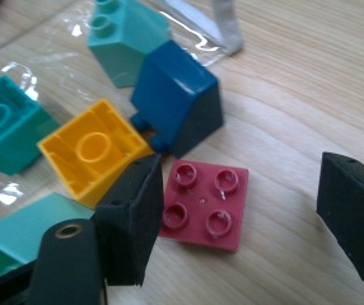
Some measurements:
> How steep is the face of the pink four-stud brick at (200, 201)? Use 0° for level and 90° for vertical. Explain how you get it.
Normal (right, down, forward): [-0.20, -0.40, -0.90]
Up: [-0.20, -0.43, -0.88]
Result: 2°
